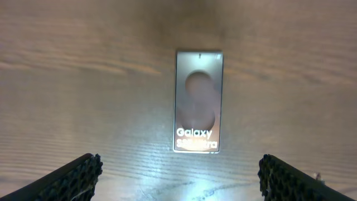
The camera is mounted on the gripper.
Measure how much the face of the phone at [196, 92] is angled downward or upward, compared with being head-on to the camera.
2 deg down
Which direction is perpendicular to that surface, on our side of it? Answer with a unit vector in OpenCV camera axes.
[0.01, 0.08, -1.00]
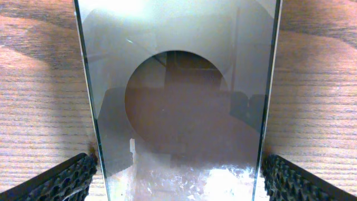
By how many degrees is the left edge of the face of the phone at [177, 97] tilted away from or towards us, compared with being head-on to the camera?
1 deg away
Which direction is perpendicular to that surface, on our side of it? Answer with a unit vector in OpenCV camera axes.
[-0.01, 0.28, -0.96]
